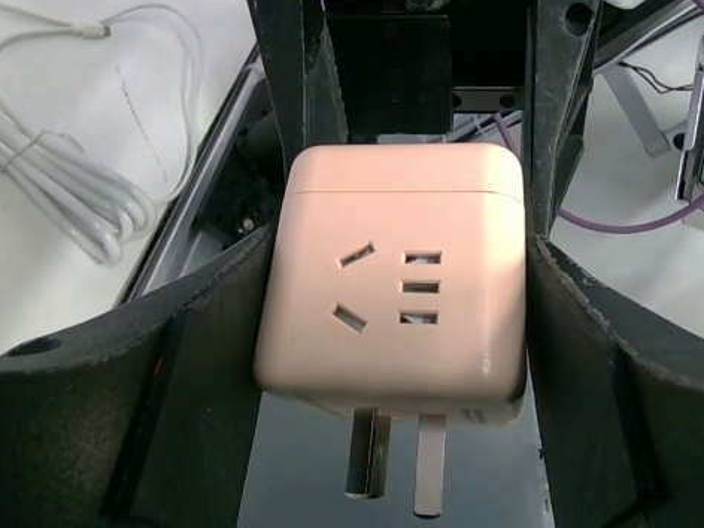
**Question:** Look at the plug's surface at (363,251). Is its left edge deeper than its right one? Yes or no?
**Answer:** yes

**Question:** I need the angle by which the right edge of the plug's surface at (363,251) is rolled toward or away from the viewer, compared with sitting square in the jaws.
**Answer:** 7° toward

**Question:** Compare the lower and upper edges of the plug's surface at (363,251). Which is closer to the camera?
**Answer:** lower

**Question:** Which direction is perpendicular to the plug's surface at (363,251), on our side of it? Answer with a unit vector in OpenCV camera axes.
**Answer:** [-0.23, -0.38, -0.90]

